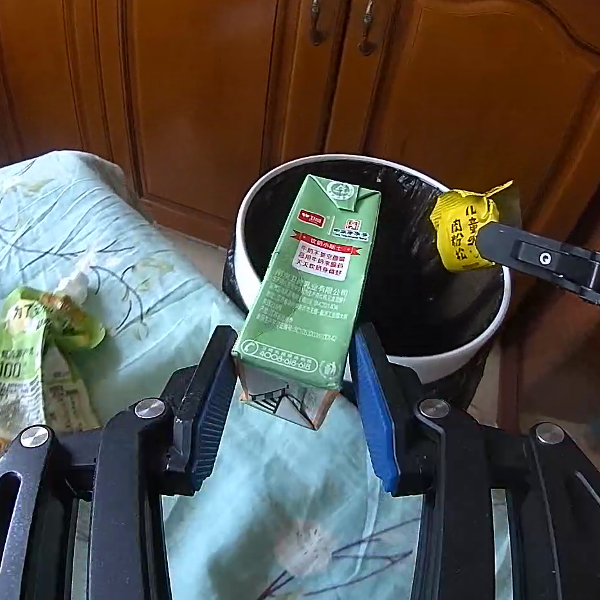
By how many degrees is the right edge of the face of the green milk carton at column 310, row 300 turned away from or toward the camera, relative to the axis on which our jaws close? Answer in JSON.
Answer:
{"direction": "away", "degrees": 2}
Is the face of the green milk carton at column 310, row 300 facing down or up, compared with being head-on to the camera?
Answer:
up
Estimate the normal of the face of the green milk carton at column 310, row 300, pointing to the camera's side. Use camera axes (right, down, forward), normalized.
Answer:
(0.07, -0.55, -0.83)
